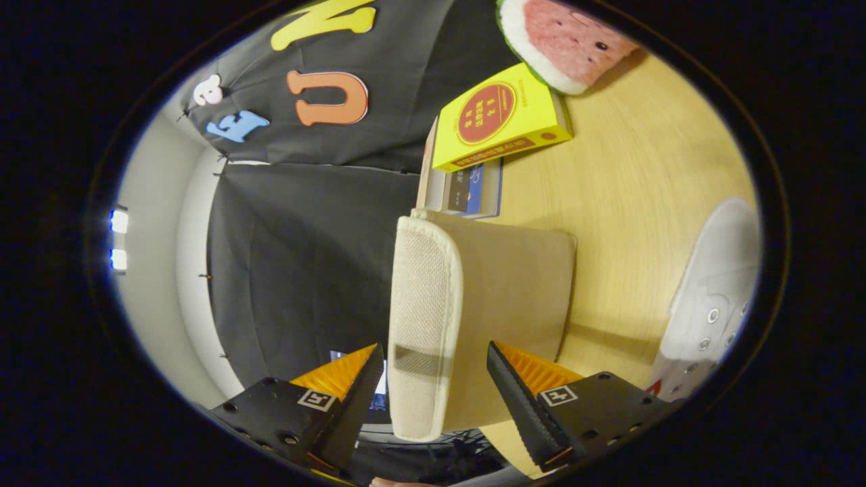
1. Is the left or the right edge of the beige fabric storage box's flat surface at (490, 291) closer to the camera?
the left edge
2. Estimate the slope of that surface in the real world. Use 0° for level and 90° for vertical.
79 deg
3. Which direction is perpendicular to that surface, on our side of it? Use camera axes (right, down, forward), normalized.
[0.39, -0.06, -0.92]
